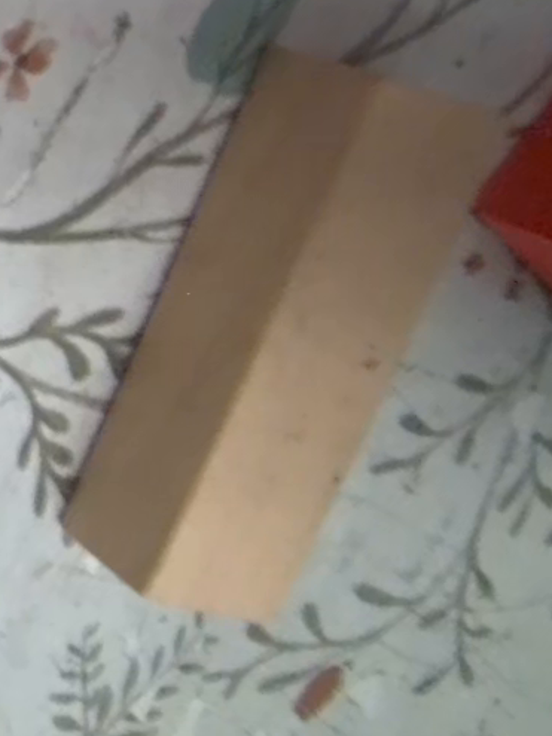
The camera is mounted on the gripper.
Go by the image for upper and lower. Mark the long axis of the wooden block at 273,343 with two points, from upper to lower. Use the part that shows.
386,77 and 162,605
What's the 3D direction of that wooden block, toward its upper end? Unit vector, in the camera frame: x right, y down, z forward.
x=0.39, y=-0.90, z=-0.19
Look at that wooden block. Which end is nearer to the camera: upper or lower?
upper
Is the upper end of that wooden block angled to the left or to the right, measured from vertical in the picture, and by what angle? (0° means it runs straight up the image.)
23 deg right
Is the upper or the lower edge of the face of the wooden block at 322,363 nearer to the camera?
upper
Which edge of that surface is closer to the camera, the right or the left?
left
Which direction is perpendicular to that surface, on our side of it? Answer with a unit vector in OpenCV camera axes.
x=0.74, y=0.44, z=-0.51
